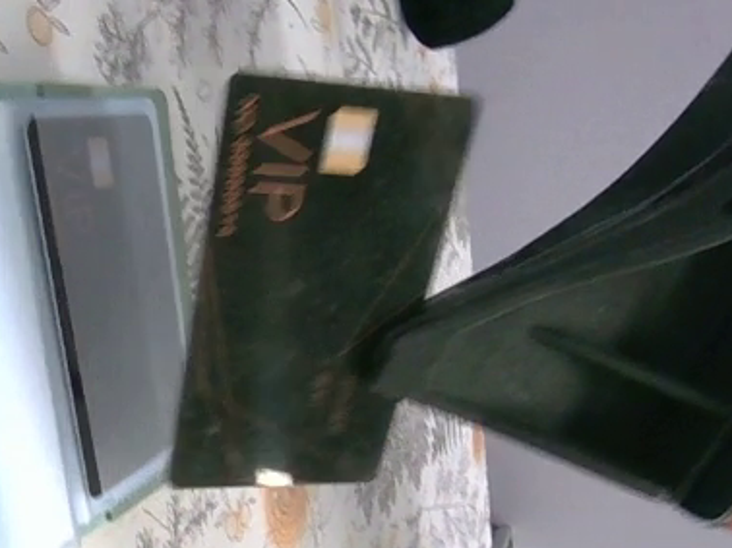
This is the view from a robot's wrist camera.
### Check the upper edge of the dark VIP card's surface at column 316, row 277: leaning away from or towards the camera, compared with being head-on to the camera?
towards

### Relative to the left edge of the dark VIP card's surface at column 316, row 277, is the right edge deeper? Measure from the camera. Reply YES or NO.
YES

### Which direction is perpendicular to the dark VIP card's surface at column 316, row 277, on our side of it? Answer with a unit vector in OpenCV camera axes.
x=0.39, y=0.26, z=-0.88

